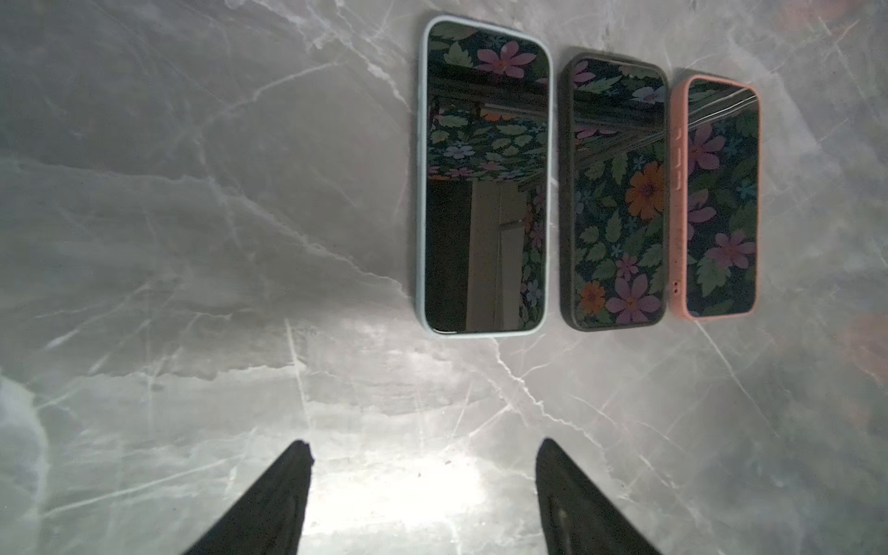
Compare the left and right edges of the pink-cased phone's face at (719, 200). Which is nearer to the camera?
left
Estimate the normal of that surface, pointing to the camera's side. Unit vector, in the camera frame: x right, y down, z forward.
x=0.32, y=0.03, z=-0.95
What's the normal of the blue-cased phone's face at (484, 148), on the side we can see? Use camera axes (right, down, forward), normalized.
x=0.26, y=0.08, z=-0.96
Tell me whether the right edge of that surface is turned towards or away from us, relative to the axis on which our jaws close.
away
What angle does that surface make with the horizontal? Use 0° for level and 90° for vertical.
6 deg
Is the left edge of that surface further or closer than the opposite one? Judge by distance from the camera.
closer
